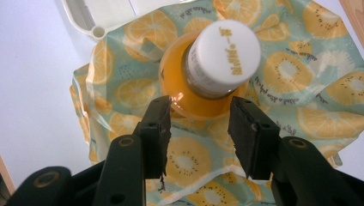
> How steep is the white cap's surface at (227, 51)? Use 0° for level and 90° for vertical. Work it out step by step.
Normal (right, down, forward): [0.07, -0.07, -1.00]
Up: [0.11, -0.06, -0.99]
Result: 3°.
